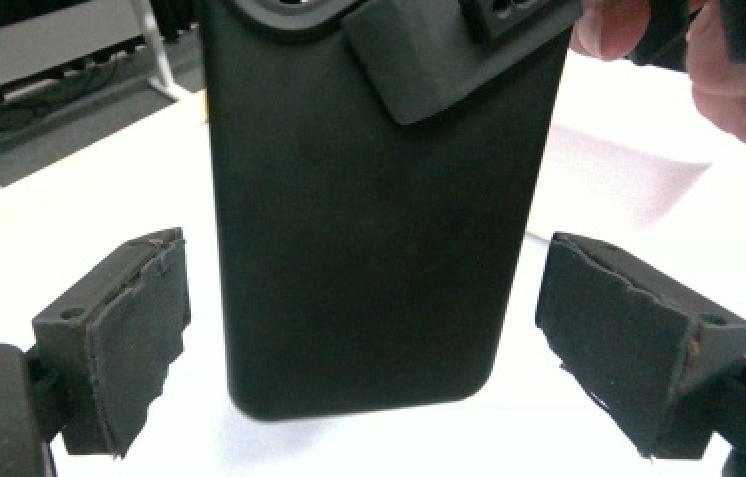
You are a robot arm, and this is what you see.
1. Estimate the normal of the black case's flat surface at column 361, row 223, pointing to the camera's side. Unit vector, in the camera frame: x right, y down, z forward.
(0.19, 0.33, -0.92)
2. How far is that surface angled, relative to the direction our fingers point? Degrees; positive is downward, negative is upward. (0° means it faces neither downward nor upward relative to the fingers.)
2
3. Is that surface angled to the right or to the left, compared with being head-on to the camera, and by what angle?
10 degrees right
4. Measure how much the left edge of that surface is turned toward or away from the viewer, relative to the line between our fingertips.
5 degrees toward
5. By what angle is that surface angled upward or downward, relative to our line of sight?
18 degrees down
